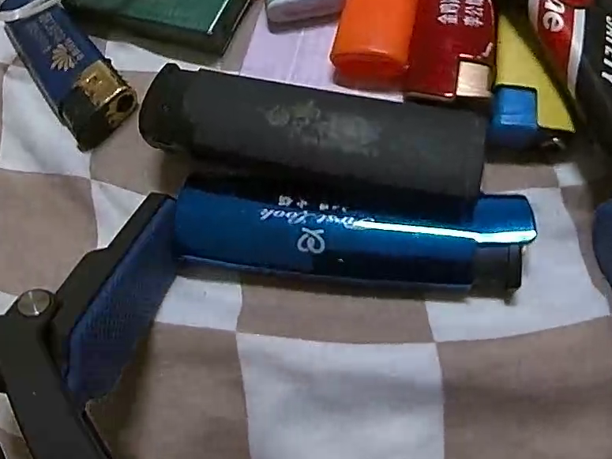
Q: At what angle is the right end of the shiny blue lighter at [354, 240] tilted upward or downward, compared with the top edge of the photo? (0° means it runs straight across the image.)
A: 6° down
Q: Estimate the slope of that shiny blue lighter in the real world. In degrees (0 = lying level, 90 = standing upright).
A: 1°
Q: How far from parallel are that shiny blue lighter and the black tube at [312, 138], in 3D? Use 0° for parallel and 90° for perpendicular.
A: 5°
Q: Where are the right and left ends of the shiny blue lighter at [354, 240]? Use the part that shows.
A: [536, 250] and [173, 213]
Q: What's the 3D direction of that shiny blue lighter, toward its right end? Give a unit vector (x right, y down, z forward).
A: x=0.97, y=0.11, z=-0.20
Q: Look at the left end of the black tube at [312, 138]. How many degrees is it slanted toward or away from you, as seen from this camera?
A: 16° away
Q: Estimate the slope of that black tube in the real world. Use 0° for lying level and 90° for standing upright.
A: 1°
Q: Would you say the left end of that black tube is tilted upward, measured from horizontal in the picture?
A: yes
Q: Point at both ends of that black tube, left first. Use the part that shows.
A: [140, 104] and [485, 164]
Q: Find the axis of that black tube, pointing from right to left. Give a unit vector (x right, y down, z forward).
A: x=-0.96, y=-0.19, z=0.22
